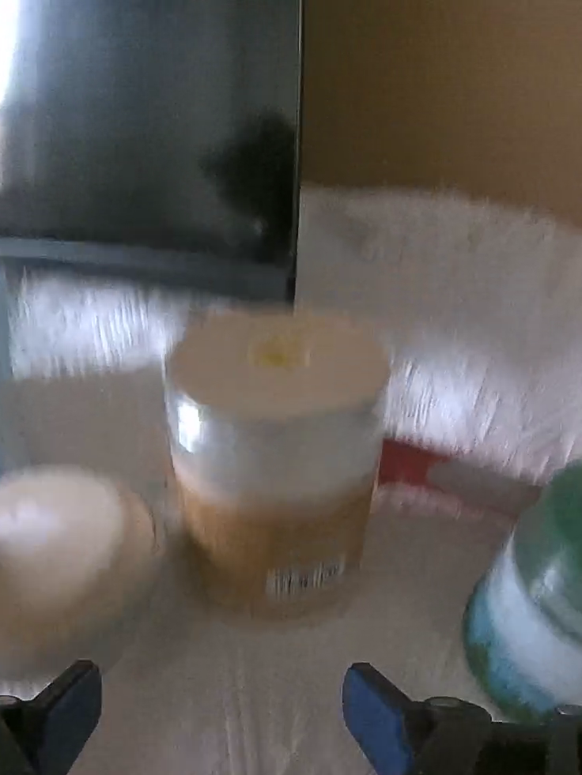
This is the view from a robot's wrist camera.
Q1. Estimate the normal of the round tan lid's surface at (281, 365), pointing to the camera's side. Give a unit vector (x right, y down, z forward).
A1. (0.01, -0.81, -0.59)

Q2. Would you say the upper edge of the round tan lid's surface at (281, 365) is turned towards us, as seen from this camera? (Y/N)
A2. N

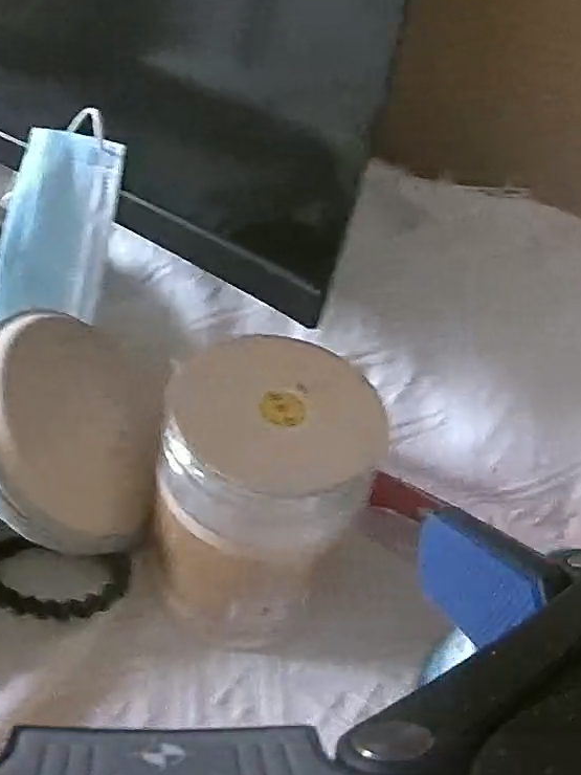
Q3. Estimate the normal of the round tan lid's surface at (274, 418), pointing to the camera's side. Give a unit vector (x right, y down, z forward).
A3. (0.16, -0.66, -0.73)

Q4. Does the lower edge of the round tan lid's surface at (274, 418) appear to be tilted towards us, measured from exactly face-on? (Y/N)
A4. Y

